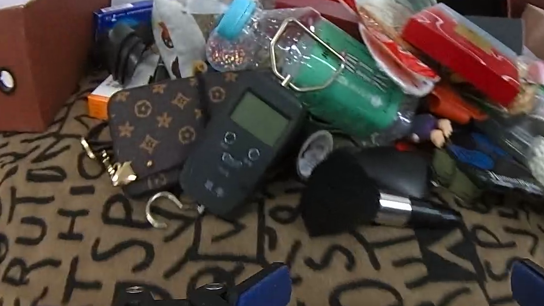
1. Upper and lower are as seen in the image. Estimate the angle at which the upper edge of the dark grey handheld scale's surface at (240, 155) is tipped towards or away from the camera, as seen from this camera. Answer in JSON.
{"direction": "towards", "degrees": 4}
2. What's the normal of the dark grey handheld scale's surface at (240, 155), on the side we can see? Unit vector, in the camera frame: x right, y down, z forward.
x=0.08, y=0.06, z=-0.99
